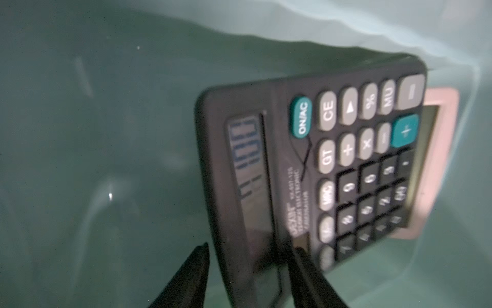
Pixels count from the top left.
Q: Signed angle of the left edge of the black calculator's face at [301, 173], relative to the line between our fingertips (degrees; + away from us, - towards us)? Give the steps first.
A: Normal (right, down, forward): x=0.38, y=0.12, z=-0.92
Line between the fingertips: x=1.00, y=0.00, z=-0.01
Result: -23
